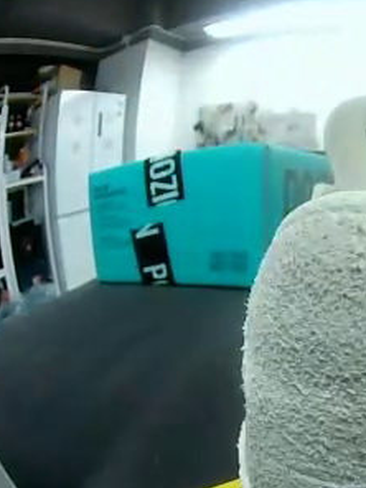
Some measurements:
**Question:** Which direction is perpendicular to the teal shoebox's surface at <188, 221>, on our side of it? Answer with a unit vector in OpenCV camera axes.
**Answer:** (-0.58, 0.21, -0.79)

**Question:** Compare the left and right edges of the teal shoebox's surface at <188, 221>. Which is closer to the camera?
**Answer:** The right edge.

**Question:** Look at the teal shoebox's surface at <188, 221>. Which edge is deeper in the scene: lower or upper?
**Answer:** The lower edge.

